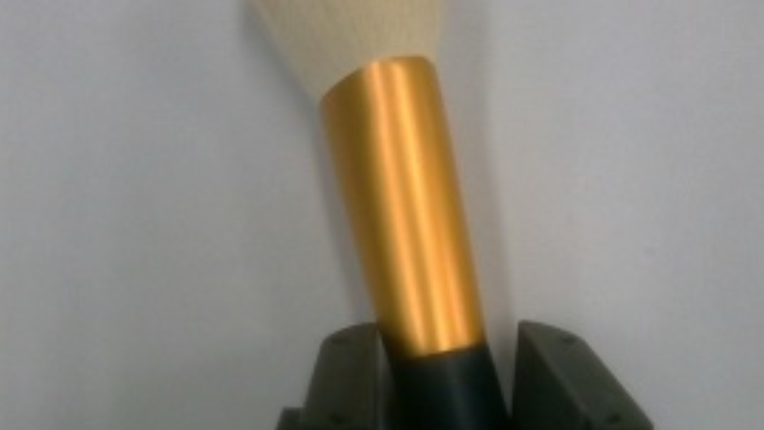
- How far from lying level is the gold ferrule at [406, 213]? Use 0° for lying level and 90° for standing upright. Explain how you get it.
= Ends: upper [374, 61]; lower [435, 353]
Axis, lower to upper (right, down, forward): (-0.21, -0.97, 0.12)
Up: (-0.02, -0.23, -0.97)
Result: 7°
